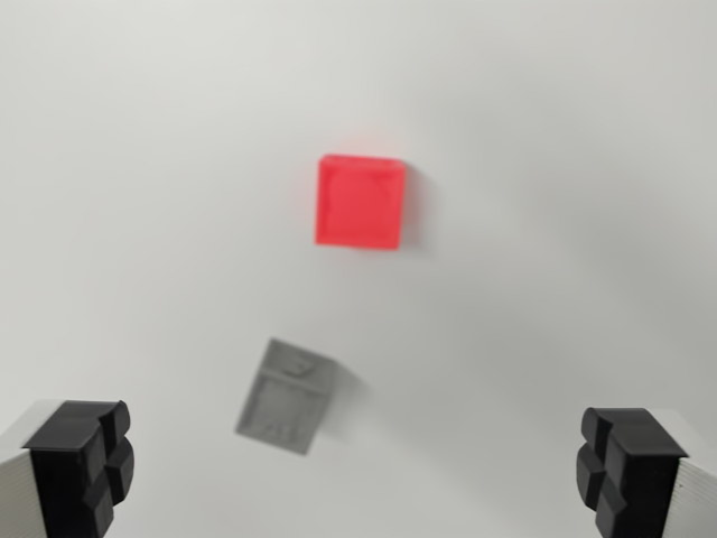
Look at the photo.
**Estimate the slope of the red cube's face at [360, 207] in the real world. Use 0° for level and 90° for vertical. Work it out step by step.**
Normal (right, down, forward): (0.04, 0.23, -0.97)
Up: (-0.02, 0.27, -0.96)
Result: 3 deg

